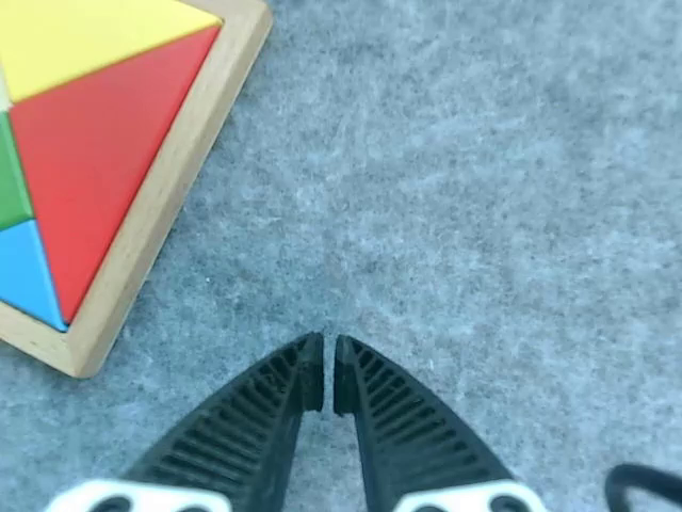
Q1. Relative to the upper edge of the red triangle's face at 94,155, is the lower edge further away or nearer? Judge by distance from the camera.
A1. nearer

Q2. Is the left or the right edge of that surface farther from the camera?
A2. left

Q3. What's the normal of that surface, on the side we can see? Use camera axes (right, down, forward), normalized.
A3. [-0.07, -0.13, -0.99]

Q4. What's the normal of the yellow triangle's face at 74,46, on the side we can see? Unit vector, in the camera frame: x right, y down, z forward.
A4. [-0.09, -0.14, -0.99]

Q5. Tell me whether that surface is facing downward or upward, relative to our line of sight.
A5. up

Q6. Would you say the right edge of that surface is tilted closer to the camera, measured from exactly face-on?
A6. yep

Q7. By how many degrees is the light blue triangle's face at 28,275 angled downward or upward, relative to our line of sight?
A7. up by 6°

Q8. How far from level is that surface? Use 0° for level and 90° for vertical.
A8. 1°

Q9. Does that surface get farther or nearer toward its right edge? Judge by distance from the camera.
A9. nearer

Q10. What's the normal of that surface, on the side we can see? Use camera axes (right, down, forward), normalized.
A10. [-0.10, -0.12, -0.99]

